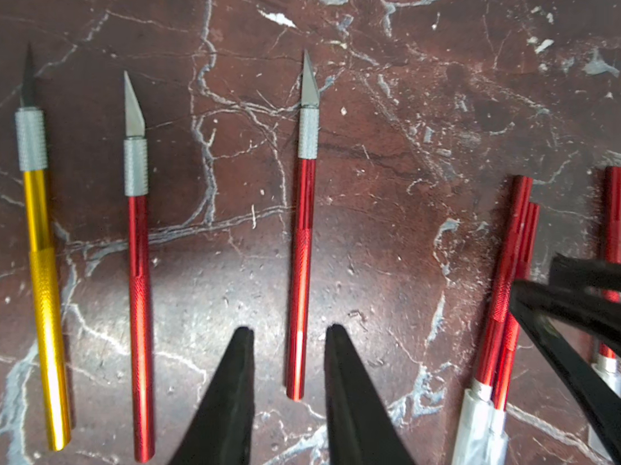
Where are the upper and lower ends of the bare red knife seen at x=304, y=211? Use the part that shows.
x=312, y=51 and x=294, y=400
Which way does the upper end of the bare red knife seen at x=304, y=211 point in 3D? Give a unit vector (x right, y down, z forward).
(0.06, -0.97, -0.23)
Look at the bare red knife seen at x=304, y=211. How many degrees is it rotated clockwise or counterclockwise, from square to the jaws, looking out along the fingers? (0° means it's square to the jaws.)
4 deg CW.
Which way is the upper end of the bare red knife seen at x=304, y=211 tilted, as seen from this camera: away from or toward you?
Toward.
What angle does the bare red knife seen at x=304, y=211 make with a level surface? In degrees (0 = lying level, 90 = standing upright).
0 deg.
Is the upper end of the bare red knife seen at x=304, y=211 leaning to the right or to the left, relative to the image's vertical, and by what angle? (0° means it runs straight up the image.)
3 deg right.
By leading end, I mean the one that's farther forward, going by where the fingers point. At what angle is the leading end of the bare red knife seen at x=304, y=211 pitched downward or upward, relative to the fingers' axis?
62 deg up.
